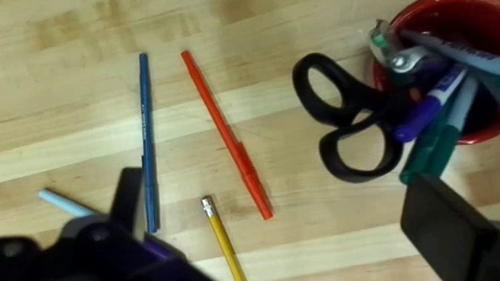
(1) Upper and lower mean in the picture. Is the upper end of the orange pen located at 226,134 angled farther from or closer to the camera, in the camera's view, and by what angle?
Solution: Farther by 2°.
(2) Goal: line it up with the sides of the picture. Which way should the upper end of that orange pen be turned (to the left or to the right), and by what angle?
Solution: Turn it right by 28°.
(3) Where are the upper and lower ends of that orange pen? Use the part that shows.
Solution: 182,51 and 271,217
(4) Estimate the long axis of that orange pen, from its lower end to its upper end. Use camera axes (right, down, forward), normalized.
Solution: x=-0.47, y=-0.88, z=0.01
